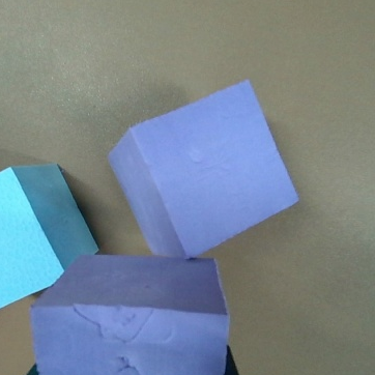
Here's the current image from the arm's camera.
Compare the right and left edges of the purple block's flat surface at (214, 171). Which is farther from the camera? right
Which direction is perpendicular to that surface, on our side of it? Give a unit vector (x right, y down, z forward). [0.29, -0.09, -0.95]
